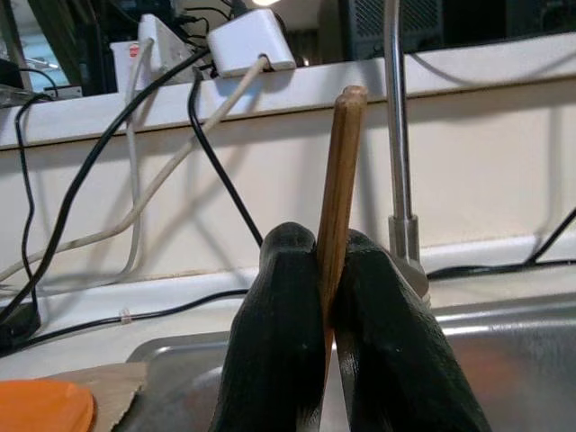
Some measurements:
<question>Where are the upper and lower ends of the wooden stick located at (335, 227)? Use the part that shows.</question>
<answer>(349, 86) and (320, 372)</answer>
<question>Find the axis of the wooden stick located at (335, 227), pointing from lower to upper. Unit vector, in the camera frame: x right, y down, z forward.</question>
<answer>[0.06, -0.95, -0.31]</answer>
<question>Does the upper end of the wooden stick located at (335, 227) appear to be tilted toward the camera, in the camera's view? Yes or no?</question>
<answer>Yes.</answer>
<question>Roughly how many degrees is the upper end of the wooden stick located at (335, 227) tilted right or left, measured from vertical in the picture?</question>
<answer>Right by 6 deg.</answer>
